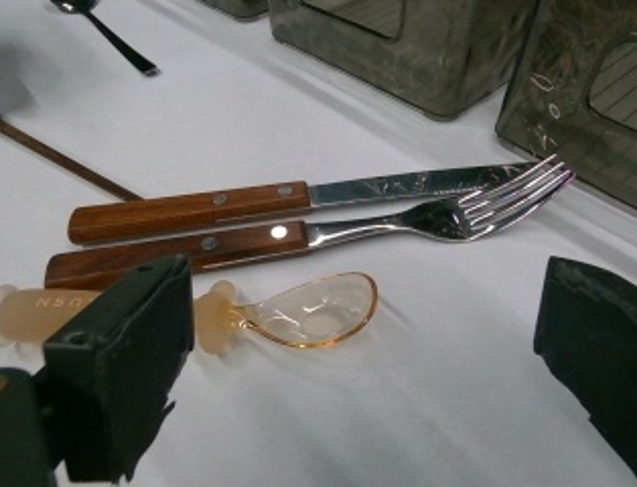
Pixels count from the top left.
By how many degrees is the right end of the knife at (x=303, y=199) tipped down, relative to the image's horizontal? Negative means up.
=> -7
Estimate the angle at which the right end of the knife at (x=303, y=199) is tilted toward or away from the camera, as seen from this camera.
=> 6 degrees away.
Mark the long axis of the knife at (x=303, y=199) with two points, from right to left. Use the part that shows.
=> (x=535, y=171) and (x=66, y=228)
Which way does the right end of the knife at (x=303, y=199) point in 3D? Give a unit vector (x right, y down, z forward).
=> [0.99, -0.13, 0.11]
